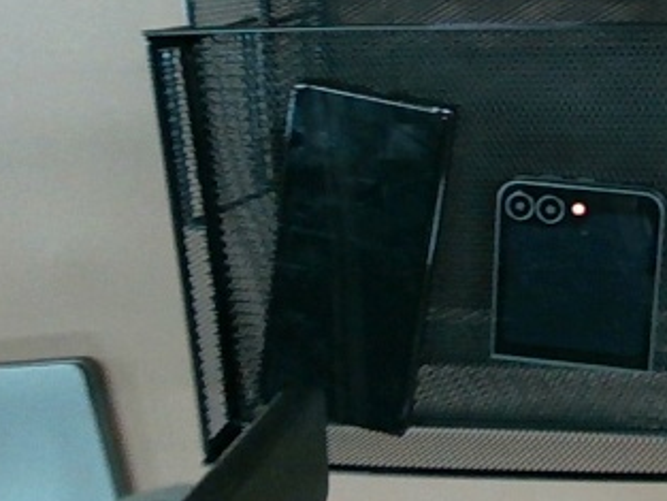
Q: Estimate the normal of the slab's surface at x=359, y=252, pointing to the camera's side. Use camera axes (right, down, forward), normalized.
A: x=-0.43, y=0.33, z=-0.84
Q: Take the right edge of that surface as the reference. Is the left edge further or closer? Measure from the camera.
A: further
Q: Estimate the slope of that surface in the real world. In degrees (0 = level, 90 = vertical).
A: 3°
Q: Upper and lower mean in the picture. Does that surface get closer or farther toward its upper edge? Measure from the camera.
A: closer
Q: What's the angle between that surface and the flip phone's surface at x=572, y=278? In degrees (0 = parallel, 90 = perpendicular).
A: 3°
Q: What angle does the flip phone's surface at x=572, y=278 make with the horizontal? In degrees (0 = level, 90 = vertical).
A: 5°
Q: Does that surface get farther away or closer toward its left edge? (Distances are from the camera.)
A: farther away
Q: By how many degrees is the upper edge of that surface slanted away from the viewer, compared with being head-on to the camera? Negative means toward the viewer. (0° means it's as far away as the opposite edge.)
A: -19
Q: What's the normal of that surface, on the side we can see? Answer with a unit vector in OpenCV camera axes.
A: x=-0.43, y=0.27, z=-0.86
